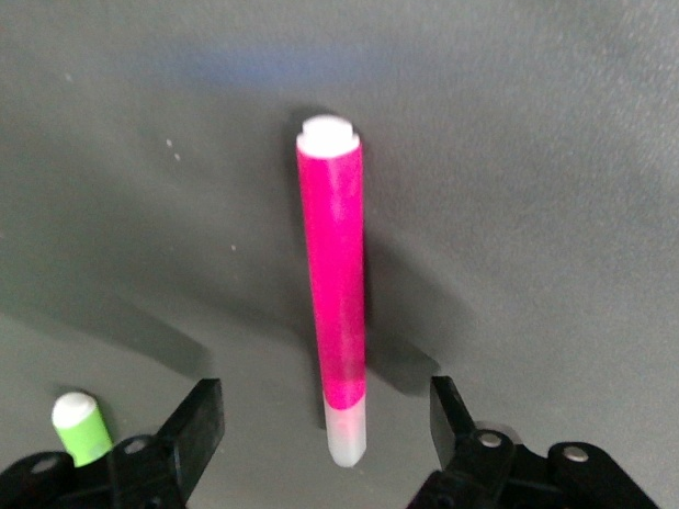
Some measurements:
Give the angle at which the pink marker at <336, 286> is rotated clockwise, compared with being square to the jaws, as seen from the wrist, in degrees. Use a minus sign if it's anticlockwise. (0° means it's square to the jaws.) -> -1
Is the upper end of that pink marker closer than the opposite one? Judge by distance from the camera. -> Yes.
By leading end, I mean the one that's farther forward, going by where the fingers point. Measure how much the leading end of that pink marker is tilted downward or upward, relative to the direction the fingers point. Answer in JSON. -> {"direction": "down", "degrees": 62}
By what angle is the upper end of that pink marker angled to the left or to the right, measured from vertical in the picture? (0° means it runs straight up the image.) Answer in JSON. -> {"direction": "left", "degrees": 4}
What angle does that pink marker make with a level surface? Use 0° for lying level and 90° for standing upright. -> 0°.
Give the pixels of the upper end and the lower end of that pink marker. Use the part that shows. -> <324, 115> and <349, 467>
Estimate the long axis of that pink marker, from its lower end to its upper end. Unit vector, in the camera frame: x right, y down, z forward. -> (-0.05, -0.83, -0.55)
